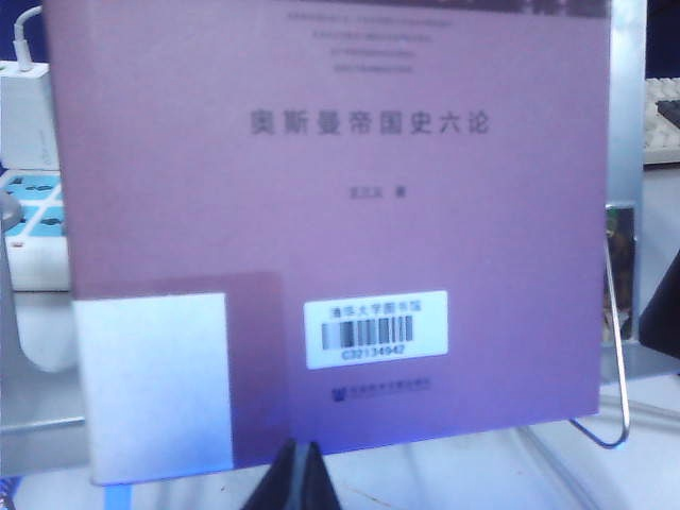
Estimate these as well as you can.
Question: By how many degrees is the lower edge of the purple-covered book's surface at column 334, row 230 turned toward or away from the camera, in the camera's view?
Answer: 4 degrees away

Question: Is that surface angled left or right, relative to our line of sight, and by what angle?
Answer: 13 degrees right

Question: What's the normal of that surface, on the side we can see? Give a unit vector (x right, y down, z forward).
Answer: (0.23, 0.12, -0.97)

